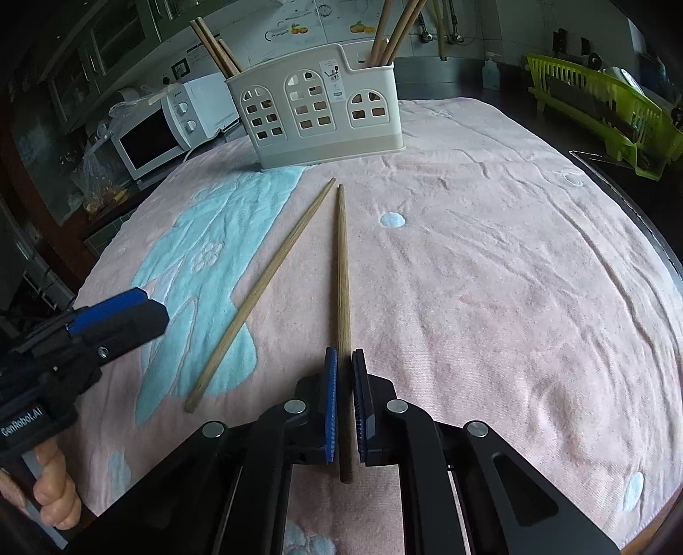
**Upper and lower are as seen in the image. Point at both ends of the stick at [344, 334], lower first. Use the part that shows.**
[346, 483] and [341, 184]

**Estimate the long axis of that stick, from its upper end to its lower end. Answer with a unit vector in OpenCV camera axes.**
x=0.01, y=0.74, z=-0.67

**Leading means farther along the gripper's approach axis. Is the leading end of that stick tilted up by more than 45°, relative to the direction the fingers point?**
nope

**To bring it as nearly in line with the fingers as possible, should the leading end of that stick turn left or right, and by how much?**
turn it 1° right

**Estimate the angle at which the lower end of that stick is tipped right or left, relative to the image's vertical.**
1° right

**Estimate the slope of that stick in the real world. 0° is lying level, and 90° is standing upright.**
1°

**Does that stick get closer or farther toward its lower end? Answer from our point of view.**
closer

